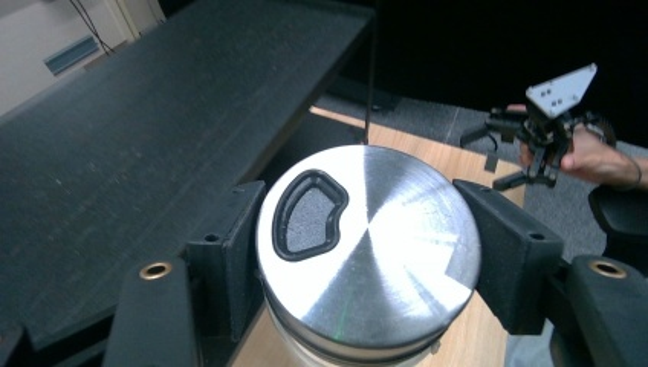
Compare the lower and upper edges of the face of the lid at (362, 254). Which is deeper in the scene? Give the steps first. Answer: Normal (right, down, forward): (0.00, -0.57, -0.82)
Result: the upper edge
